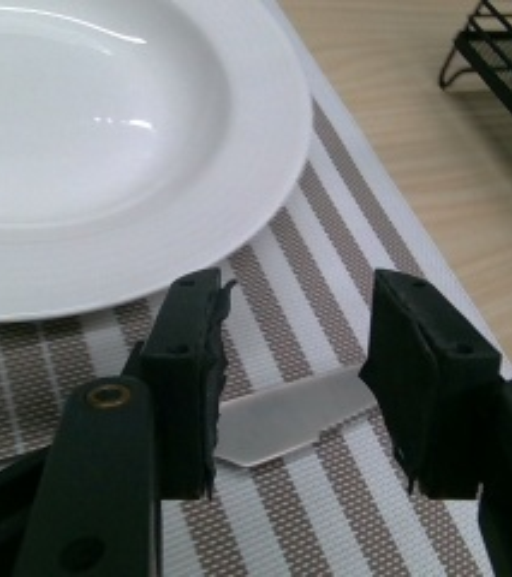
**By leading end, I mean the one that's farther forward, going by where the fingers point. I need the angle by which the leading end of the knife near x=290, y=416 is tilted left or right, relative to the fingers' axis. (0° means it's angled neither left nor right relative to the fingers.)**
60 degrees right

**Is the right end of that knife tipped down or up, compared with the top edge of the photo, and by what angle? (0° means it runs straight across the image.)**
23 degrees up

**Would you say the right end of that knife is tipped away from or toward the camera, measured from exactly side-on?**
Away

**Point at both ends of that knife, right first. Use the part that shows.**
x=367, y=383 and x=212, y=449

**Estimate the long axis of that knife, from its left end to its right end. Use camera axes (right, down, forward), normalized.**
x=0.86, y=-0.25, z=0.44

